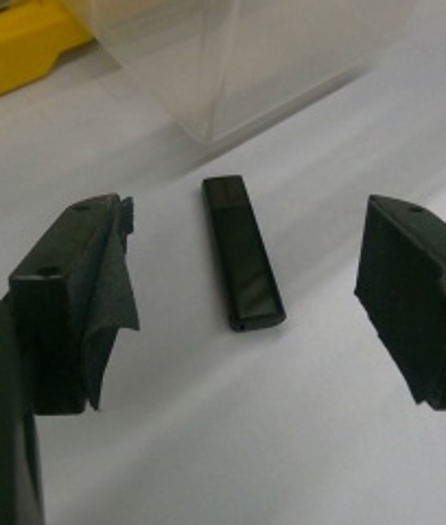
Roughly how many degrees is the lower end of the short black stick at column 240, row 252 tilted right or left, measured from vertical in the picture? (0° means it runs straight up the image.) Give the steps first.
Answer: Ends: lower column 260, row 328; upper column 220, row 175
Result: Right by 15 degrees
